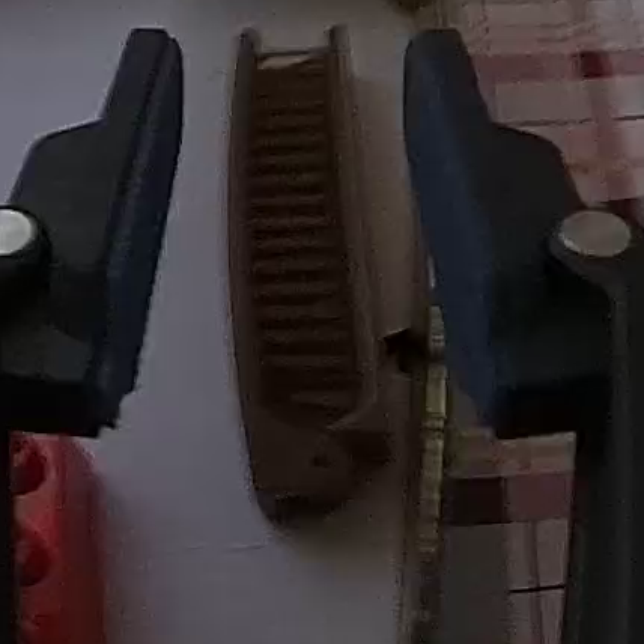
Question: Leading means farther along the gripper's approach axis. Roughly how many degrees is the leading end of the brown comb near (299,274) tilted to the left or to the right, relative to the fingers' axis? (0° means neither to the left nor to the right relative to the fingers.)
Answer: To the left by 3 degrees

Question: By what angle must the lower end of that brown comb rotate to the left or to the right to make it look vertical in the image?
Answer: Turn it to the left by 5 degrees

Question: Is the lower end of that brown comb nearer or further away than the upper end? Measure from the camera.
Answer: Nearer

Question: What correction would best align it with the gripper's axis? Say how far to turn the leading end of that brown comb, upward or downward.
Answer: Turn it downward by 16 degrees

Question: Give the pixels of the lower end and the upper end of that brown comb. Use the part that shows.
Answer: (320,515) and (279,30)

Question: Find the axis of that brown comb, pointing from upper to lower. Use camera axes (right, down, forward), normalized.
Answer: [0.09, 0.88, -0.47]

